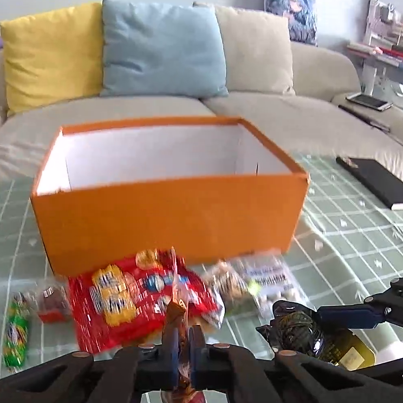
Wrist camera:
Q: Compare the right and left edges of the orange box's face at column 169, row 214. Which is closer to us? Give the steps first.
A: Normal (right, down, forward): (0.25, 0.52, -0.81)
Result: left
